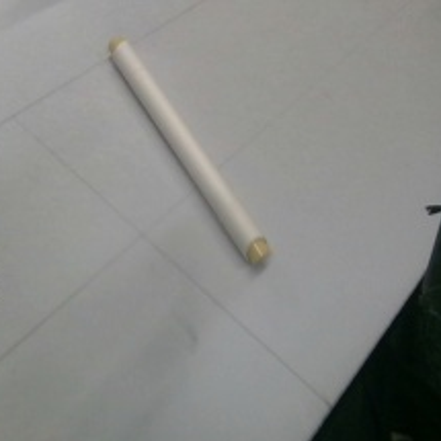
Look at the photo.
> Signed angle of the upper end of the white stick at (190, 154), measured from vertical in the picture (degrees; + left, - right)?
34
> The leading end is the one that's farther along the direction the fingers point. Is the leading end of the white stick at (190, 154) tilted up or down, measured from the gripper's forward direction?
up
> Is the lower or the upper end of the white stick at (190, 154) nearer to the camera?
lower
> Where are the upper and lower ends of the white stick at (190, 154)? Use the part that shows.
(112, 41) and (262, 260)
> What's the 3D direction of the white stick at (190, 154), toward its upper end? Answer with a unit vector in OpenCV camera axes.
x=-0.52, y=-0.78, z=0.36
